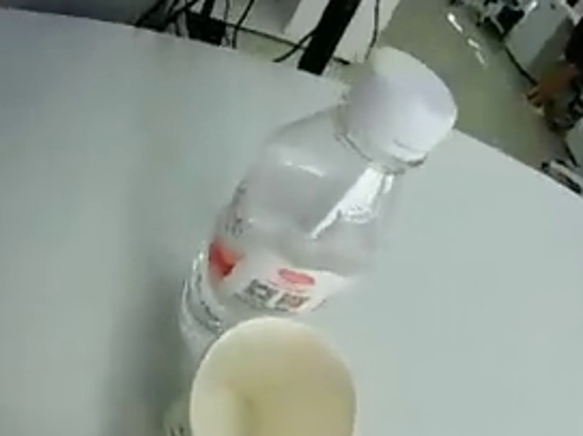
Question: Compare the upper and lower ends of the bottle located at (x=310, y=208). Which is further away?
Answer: The lower end

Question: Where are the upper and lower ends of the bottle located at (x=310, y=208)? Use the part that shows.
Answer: (x=432, y=71) and (x=181, y=341)

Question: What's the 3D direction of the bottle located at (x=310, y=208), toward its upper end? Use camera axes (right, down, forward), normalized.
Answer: [0.55, -0.59, -0.59]

